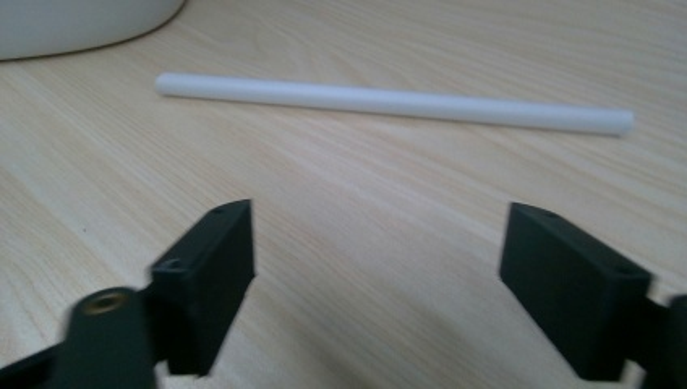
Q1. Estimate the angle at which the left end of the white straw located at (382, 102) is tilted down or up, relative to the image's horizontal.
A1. Up by 5 degrees

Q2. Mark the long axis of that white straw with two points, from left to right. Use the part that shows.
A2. (155, 83) and (633, 124)

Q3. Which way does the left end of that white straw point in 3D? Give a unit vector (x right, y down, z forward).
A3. x=-0.99, y=-0.11, z=0.07

